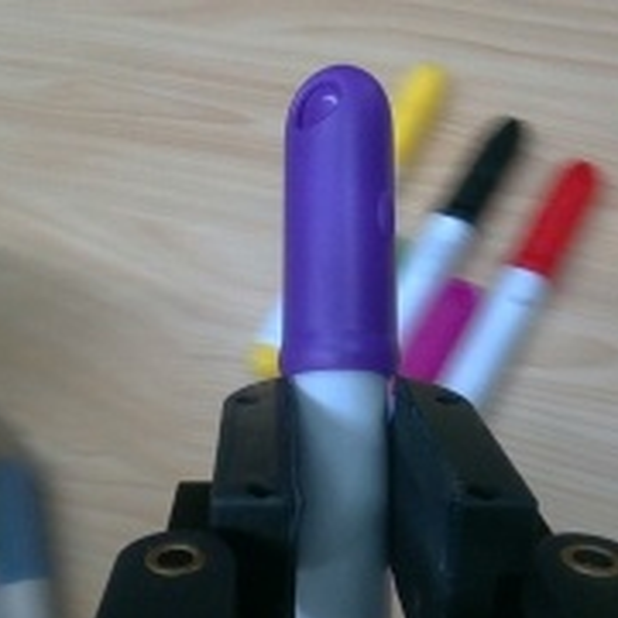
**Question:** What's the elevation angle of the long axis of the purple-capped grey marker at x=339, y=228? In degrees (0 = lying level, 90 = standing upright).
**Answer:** 11 degrees.

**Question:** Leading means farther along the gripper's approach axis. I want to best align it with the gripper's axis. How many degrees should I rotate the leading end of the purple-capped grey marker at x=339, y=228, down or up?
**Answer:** Turn it down by 65 degrees.

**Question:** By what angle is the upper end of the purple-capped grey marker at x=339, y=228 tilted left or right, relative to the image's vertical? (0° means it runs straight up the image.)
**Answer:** Right by 1 degree.

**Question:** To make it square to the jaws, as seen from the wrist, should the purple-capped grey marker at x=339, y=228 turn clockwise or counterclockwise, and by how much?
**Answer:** Turn it counterclockwise by 1 degree.

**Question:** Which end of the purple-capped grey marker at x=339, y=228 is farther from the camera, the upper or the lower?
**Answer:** The upper end.

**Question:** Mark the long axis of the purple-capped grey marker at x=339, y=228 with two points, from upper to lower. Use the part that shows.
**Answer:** x=341, y=66 and x=337, y=376

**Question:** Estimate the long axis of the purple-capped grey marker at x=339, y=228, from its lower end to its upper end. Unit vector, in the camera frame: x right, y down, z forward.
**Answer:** x=0.01, y=-0.96, z=0.28

